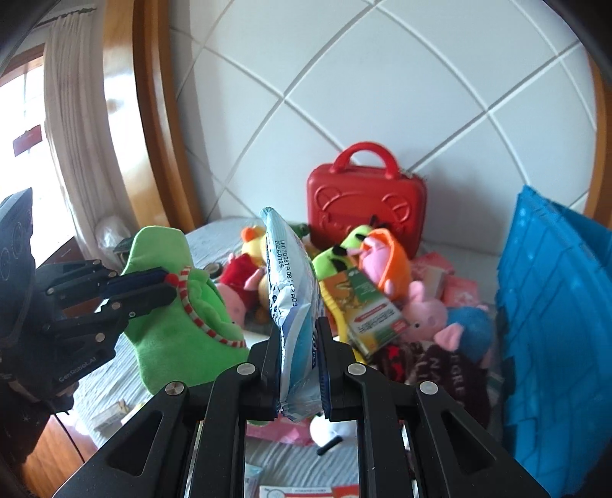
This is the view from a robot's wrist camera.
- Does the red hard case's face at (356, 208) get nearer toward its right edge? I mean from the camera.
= yes
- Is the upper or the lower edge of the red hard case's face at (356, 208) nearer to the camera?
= upper
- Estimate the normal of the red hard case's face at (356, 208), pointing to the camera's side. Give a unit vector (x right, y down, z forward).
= [-0.43, 0.43, -0.79]
